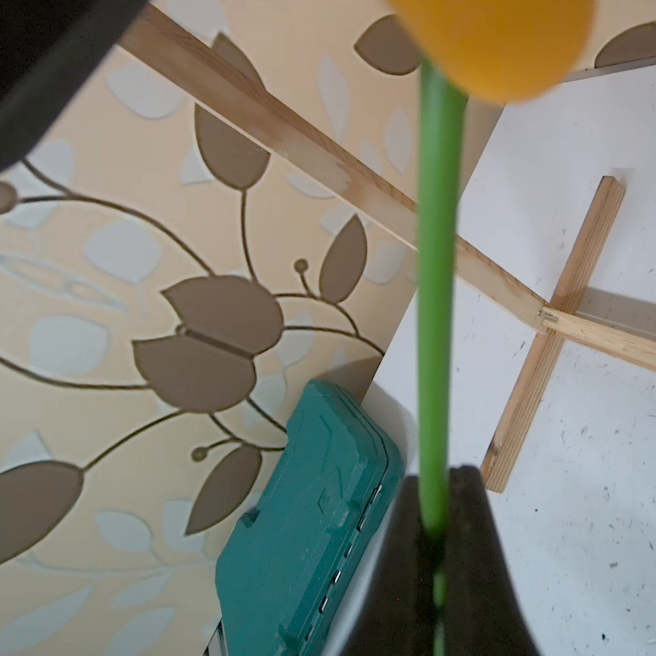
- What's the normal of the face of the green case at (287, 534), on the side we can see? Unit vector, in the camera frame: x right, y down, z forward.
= x=-0.82, y=-0.36, z=-0.45
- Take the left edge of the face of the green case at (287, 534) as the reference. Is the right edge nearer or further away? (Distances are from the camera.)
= Nearer.
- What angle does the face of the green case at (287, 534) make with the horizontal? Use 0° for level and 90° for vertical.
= 2 degrees.
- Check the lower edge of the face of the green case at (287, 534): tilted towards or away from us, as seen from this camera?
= Towards.
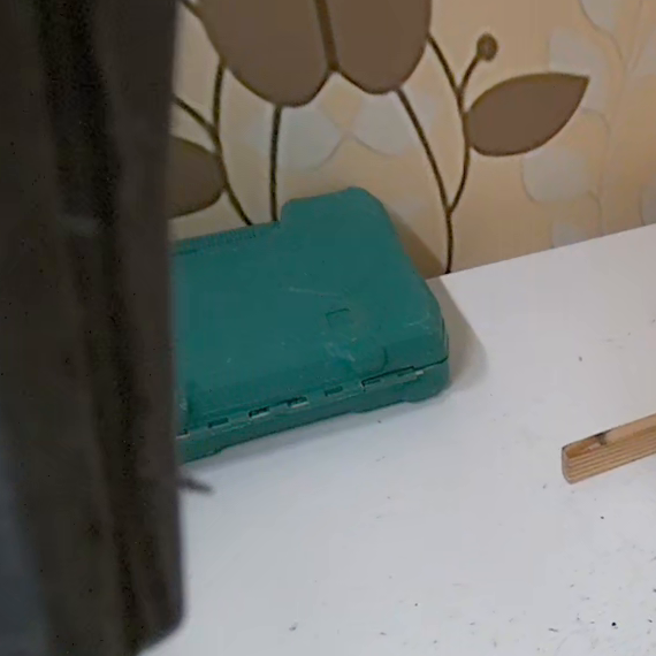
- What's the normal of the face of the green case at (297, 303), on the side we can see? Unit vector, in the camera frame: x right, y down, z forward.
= x=-0.20, y=-0.79, z=-0.58
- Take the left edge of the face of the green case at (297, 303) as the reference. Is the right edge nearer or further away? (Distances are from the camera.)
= Nearer.
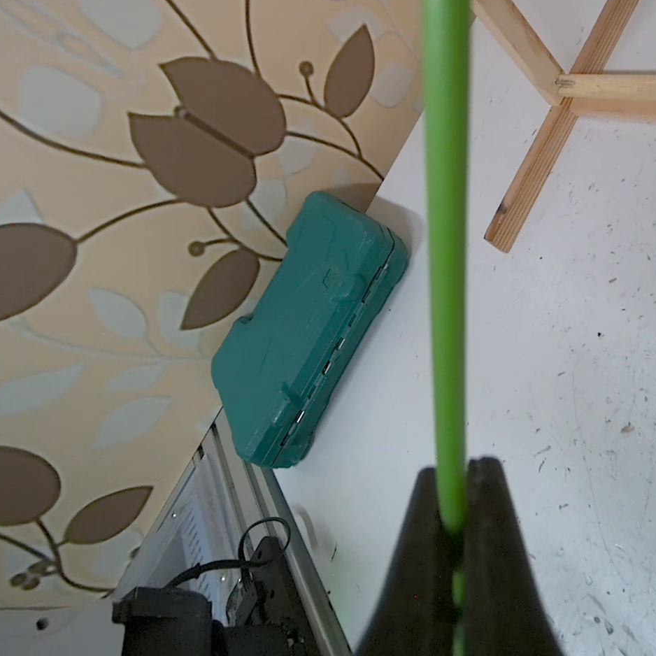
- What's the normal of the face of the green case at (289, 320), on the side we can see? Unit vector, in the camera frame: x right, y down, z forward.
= x=-0.79, y=-0.31, z=-0.53
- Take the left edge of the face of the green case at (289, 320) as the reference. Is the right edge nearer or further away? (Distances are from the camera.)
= Nearer.
